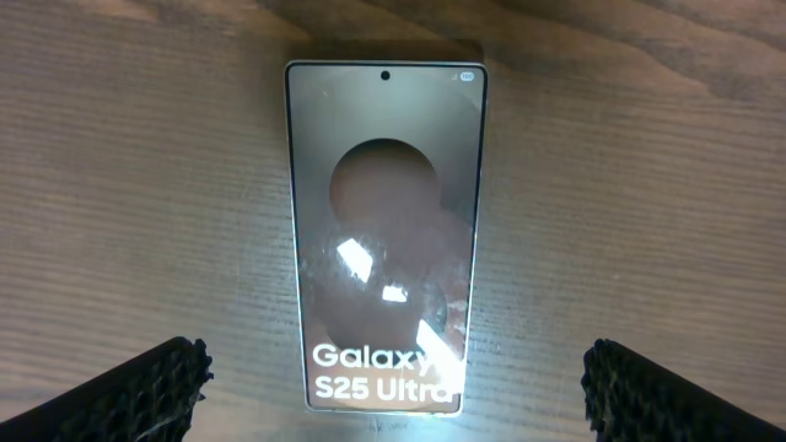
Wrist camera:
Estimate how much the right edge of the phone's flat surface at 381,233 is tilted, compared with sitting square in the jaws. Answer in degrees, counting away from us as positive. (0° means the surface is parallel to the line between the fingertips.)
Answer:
-1
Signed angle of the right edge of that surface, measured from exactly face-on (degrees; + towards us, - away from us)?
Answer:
3
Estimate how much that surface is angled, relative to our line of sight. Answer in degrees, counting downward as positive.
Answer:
18
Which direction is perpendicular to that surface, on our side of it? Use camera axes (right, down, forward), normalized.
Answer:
x=-0.02, y=0.28, z=-0.96
